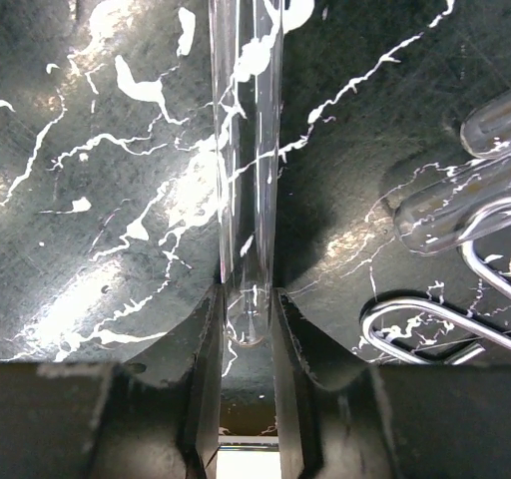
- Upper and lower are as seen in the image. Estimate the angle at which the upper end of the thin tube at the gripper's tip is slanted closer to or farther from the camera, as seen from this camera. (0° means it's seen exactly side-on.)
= closer by 28 degrees
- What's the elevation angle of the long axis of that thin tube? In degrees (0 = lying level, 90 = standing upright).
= 1 degree
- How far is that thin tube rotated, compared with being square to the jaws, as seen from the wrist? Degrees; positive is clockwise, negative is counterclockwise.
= 0
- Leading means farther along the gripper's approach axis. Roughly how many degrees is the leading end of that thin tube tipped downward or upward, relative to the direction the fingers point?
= up by 72 degrees
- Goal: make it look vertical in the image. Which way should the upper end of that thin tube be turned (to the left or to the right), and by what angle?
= turn it right by 1 degree
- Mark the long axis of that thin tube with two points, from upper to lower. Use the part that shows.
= (244, 0) and (248, 345)
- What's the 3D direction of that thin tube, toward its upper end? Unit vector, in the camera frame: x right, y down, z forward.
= [0.00, -0.85, -0.52]
